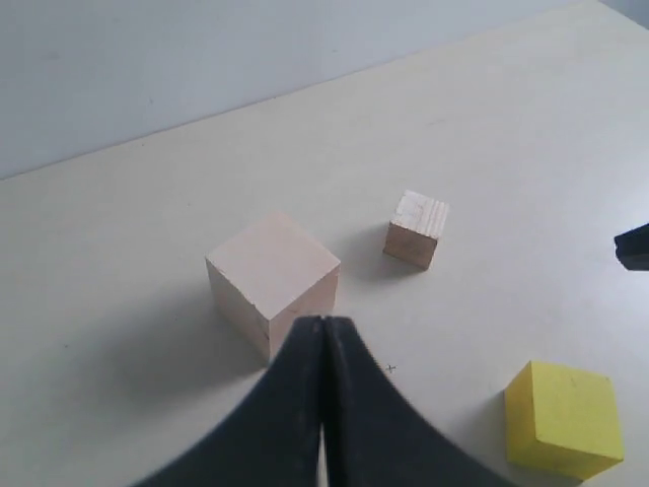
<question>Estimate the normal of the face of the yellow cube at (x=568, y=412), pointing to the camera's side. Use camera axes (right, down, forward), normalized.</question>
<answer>(0.07, -0.61, -0.79)</answer>
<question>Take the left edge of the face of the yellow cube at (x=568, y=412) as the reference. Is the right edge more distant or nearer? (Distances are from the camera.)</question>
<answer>more distant</answer>
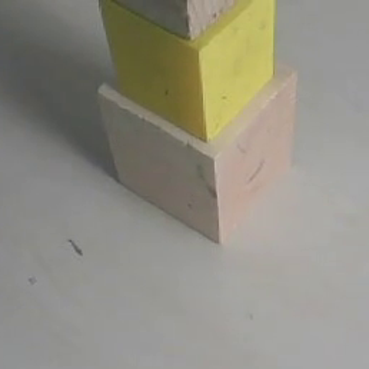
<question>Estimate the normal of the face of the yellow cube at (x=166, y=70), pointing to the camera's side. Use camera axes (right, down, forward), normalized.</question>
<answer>(-0.61, 0.65, -0.46)</answer>
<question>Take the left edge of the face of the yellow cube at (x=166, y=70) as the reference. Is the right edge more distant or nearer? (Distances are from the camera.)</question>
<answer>nearer</answer>
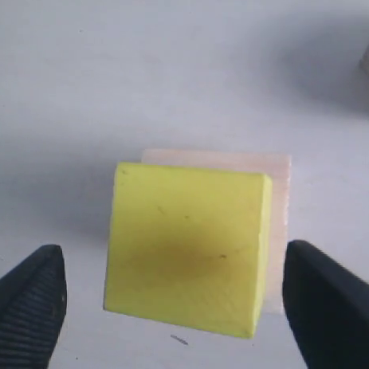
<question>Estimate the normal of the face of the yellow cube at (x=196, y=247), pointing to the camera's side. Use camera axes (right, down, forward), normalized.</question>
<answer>(-0.23, -0.02, -0.97)</answer>
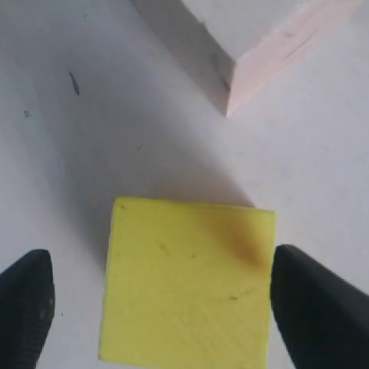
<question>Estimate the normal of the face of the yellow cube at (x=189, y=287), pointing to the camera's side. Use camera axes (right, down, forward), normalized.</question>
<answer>(-0.06, -0.07, -1.00)</answer>
